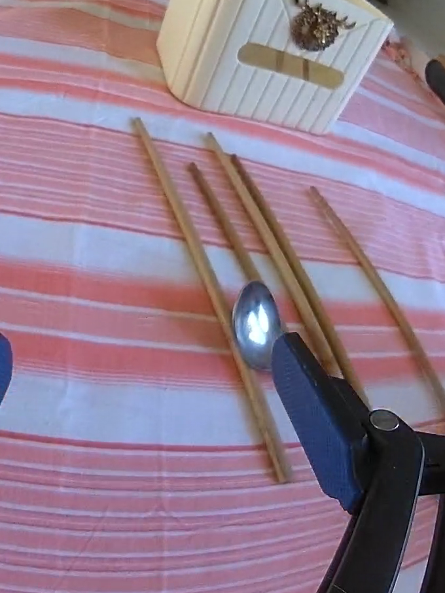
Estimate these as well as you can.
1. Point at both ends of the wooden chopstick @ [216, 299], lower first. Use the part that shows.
[286, 482] and [137, 117]
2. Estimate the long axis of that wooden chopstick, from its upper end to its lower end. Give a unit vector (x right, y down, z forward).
[0.37, 0.86, -0.34]
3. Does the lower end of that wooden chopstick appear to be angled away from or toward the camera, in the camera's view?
toward
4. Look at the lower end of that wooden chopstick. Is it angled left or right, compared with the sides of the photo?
right
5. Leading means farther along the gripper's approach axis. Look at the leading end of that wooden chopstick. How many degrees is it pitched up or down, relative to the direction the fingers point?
40 degrees up
